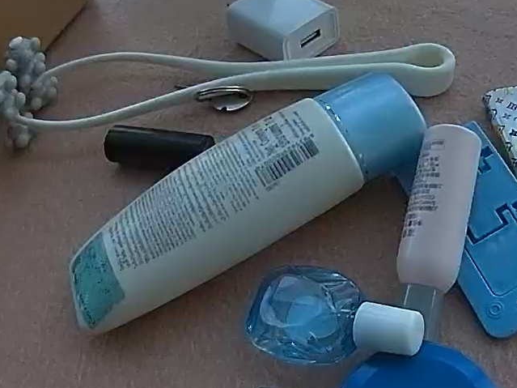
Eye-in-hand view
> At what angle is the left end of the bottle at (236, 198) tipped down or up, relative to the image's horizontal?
Down by 31 degrees
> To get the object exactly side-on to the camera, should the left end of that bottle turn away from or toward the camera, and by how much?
Turn it toward the camera by 3 degrees
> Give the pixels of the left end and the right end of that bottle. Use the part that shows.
(69, 309) and (415, 103)
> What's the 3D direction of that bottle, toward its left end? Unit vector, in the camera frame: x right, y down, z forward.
[-0.87, 0.49, 0.00]
